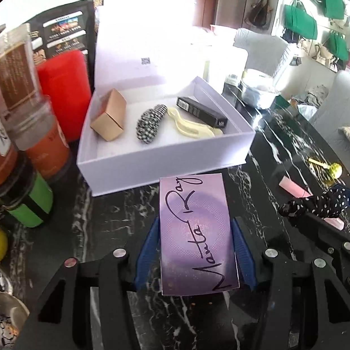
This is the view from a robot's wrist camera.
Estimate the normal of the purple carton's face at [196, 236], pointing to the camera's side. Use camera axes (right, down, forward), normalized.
(-0.06, -0.51, -0.86)

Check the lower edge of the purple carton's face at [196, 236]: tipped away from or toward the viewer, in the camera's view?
toward

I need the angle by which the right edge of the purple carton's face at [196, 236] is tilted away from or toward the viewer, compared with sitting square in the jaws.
away by 1 deg

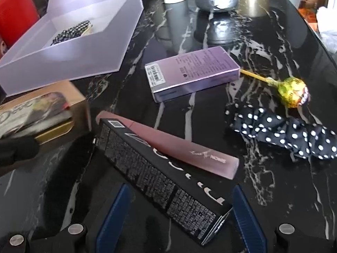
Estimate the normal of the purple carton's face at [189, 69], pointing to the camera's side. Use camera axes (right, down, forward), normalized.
(-0.17, -0.60, -0.78)

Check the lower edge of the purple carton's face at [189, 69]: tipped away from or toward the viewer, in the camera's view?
toward

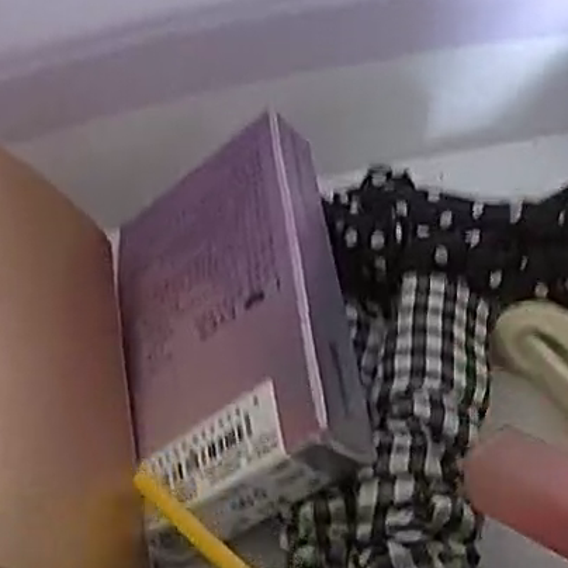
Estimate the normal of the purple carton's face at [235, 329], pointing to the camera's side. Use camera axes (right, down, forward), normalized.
(-0.61, -0.51, -0.61)

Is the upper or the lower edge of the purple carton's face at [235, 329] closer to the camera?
lower

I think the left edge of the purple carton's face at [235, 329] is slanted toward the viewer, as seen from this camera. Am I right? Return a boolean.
false

